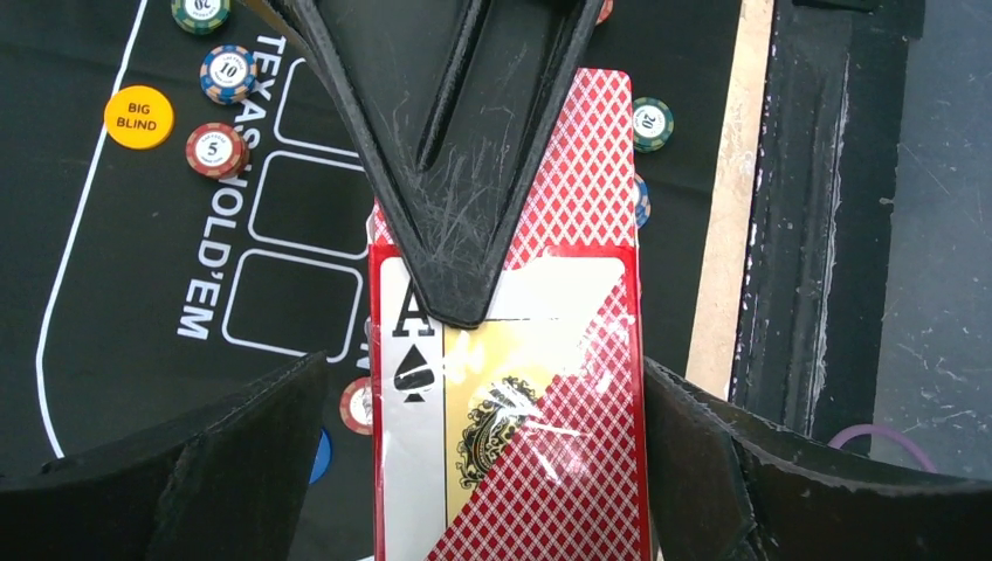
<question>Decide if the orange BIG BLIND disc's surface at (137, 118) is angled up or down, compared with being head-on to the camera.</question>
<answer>Up.</answer>
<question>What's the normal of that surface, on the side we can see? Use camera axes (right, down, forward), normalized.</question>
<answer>[0.03, -0.10, -0.99]</answer>
